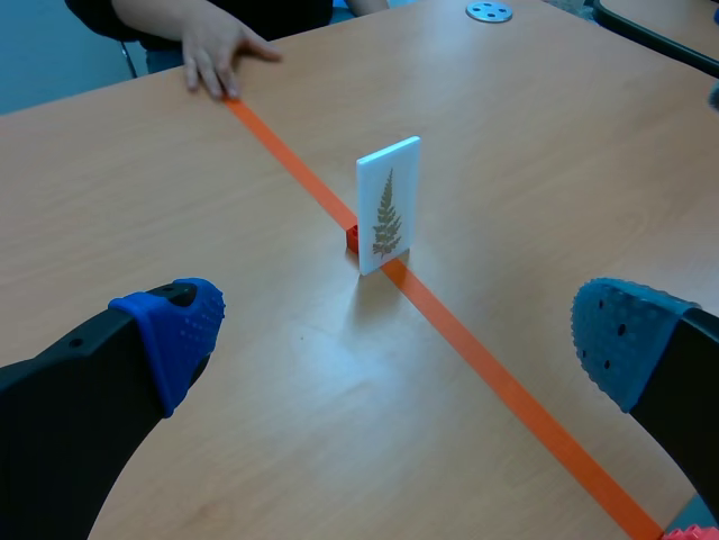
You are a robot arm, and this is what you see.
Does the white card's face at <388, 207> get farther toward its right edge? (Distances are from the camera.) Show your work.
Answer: Normal (right, down, forward): [0.58, 0.59, -0.56]
Result: Yep.
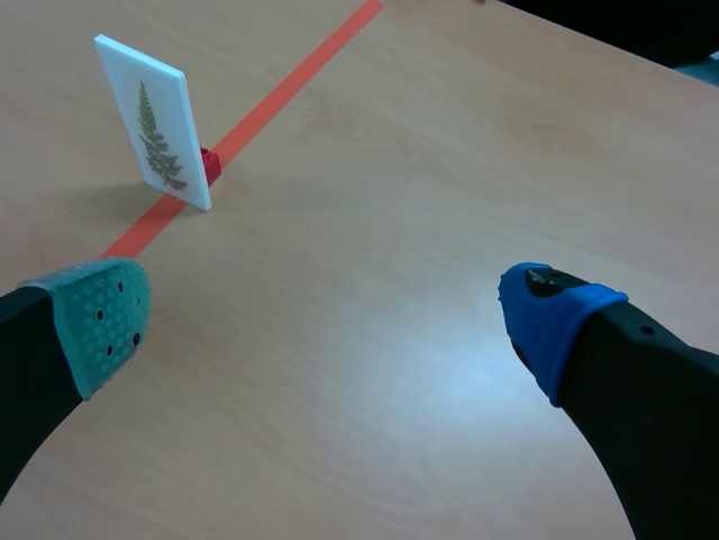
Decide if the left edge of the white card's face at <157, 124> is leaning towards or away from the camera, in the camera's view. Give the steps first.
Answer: Normal (right, down, forward): [-0.41, 0.73, -0.54]
Result: Away.
